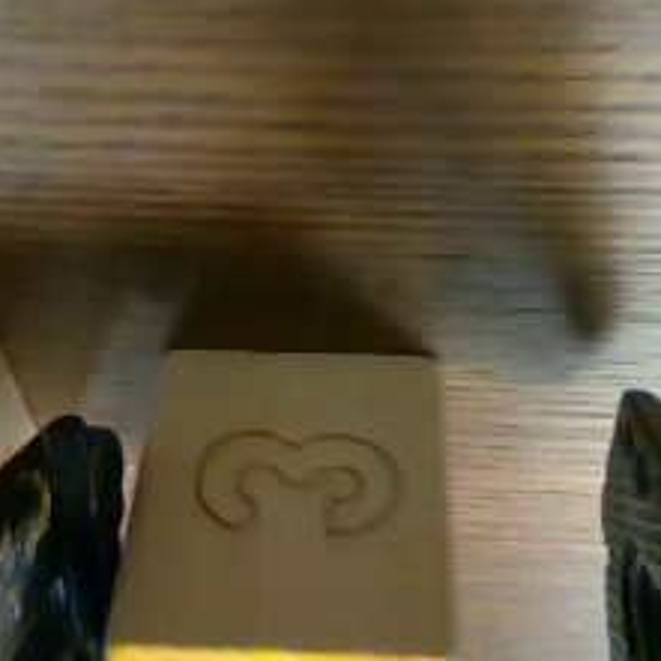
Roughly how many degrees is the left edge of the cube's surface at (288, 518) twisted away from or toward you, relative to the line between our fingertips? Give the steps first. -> Normal (right, down, forward): [0.07, -0.57, -0.82]
Line between the fingertips: [1.00, 0.01, 0.01]
Result: toward by 3°
